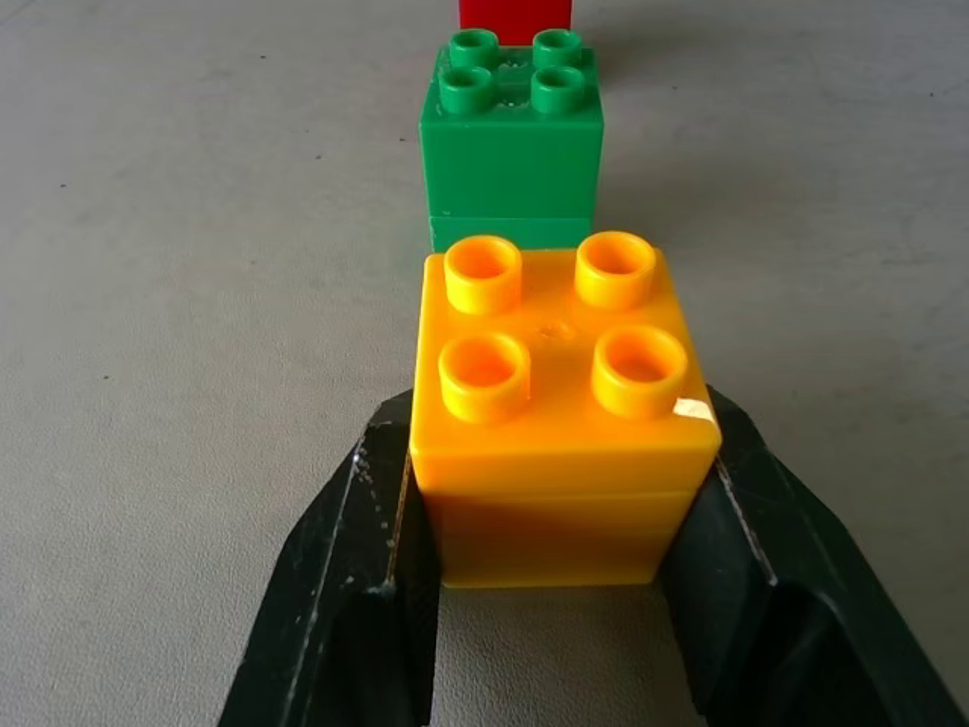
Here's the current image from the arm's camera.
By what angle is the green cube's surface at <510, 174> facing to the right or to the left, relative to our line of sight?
Left by 2°.
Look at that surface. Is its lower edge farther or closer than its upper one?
Farther.
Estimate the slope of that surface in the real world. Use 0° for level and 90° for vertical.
89°.
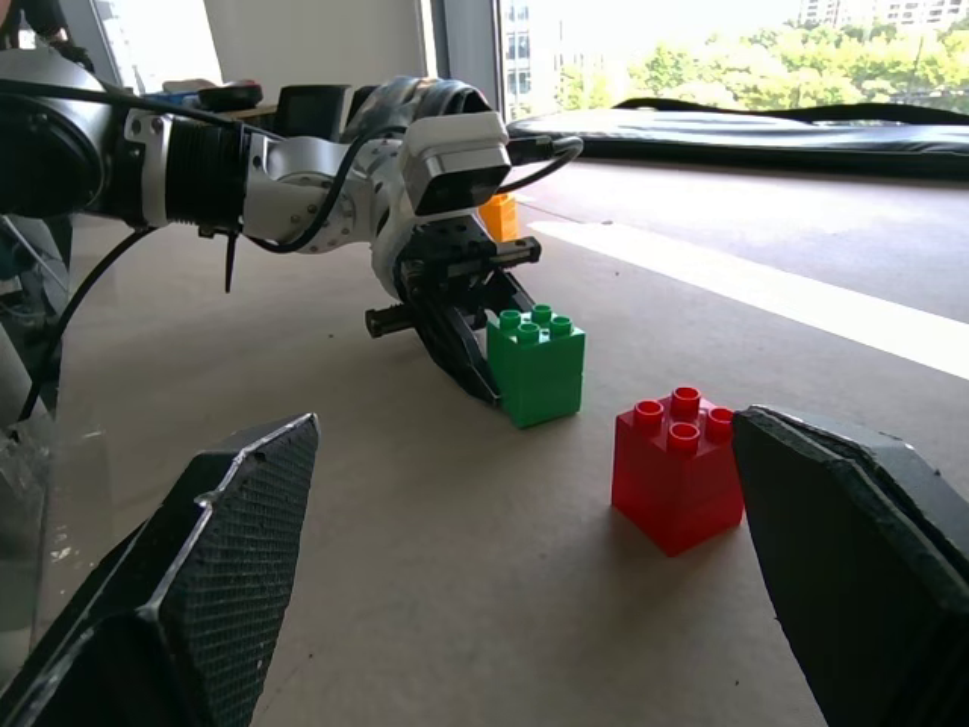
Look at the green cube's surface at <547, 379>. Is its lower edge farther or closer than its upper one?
Farther.
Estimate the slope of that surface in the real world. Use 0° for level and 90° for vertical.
89°.
